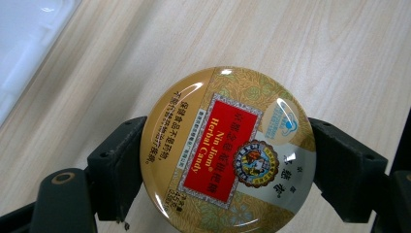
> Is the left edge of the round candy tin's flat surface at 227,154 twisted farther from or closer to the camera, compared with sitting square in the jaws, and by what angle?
0°
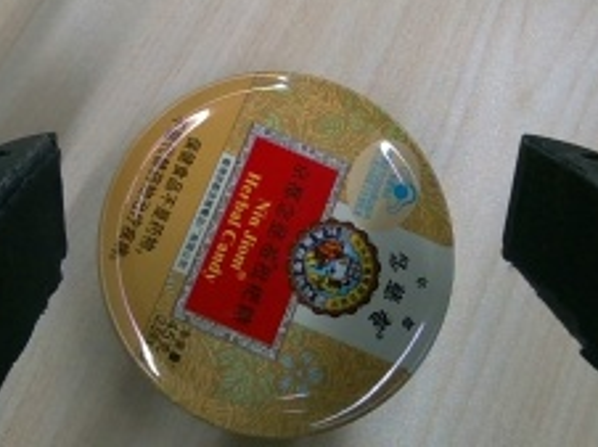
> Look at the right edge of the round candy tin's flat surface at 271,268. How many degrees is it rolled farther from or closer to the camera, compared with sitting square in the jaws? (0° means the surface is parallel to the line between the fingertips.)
5° farther from the camera
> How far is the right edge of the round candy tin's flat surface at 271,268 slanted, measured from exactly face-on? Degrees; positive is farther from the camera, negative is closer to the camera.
8
